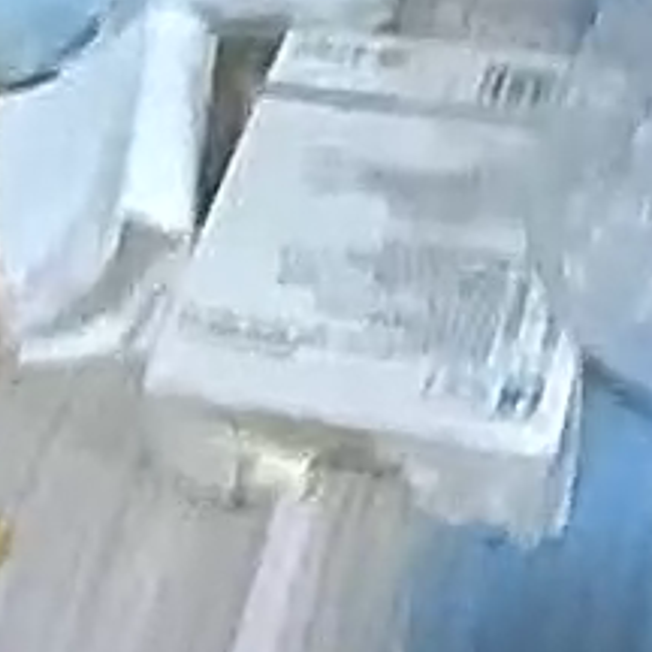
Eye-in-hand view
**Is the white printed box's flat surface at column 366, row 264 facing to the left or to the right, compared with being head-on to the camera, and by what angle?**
2 deg to the left

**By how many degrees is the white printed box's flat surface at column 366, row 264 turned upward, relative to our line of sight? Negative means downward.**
43

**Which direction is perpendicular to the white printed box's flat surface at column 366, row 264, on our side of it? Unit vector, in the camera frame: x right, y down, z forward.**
x=-0.04, y=-0.66, z=-0.75

